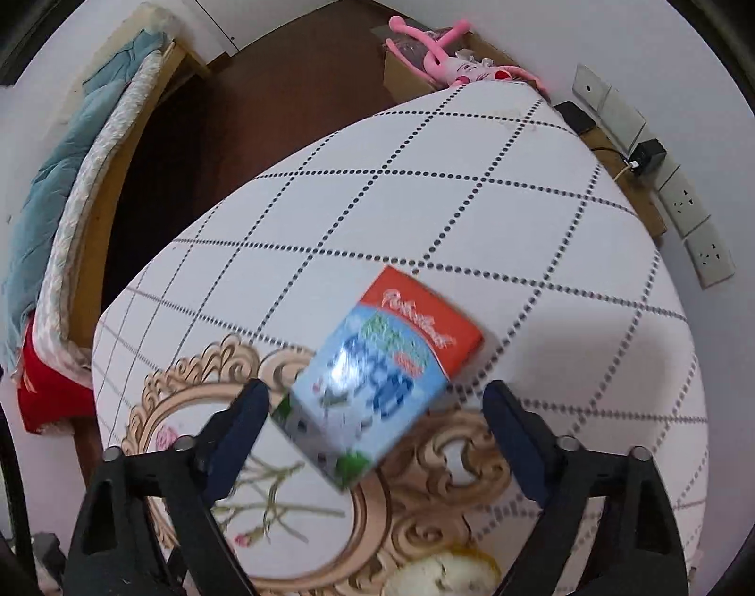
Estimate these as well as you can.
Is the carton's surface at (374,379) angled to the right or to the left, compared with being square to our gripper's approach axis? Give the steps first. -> Normal (right, down, forward): x=-0.24, y=-0.23, z=-0.94
Fingers: x=-0.01, y=-0.24, z=0.97
Result: to the left
